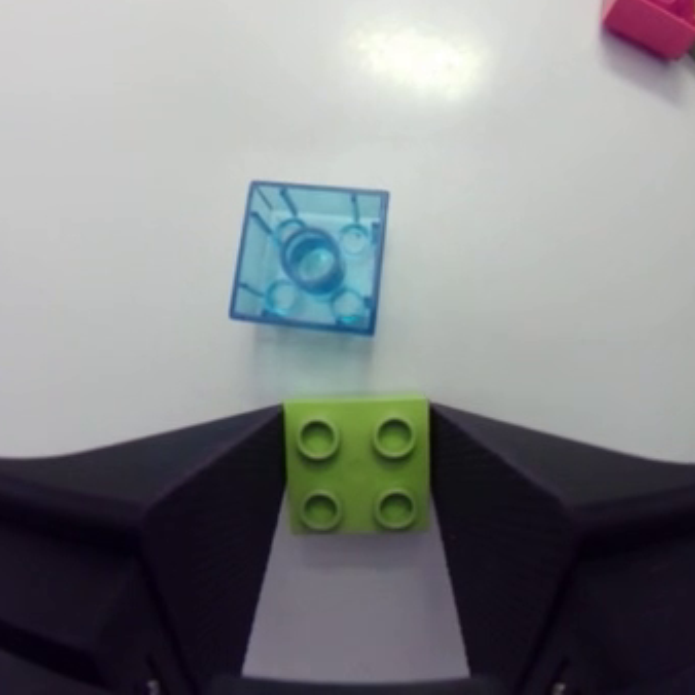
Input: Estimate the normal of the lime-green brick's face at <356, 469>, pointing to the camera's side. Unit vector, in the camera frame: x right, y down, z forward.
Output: (-0.02, 0.03, -1.00)
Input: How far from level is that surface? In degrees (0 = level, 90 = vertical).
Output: 4 degrees
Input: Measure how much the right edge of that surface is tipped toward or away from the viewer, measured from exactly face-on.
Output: 0 degrees
